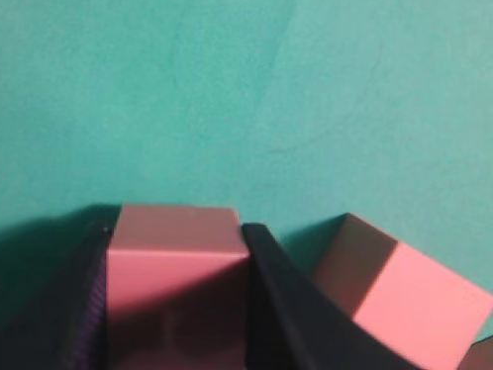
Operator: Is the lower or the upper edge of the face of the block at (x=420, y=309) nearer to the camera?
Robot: the upper edge
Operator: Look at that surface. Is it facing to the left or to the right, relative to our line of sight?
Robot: to the right
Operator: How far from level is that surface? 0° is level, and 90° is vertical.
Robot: 2 degrees
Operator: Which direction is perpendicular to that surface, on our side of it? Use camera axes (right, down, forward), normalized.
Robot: (0.16, 0.17, -0.97)
